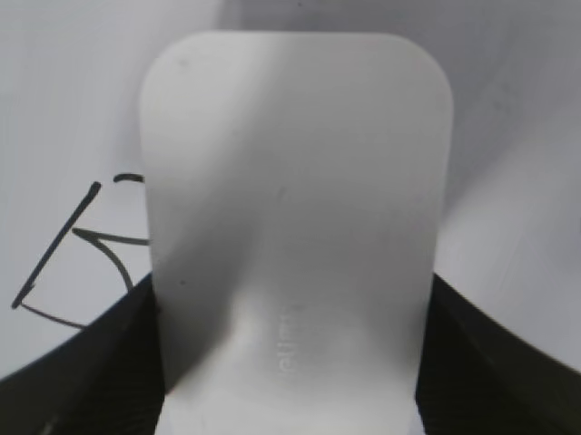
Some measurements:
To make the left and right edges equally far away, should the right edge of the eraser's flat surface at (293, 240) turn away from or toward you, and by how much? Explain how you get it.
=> Normal (right, down, forward): (-0.03, 0.31, -0.95)
Result: turn it 2 degrees away from me
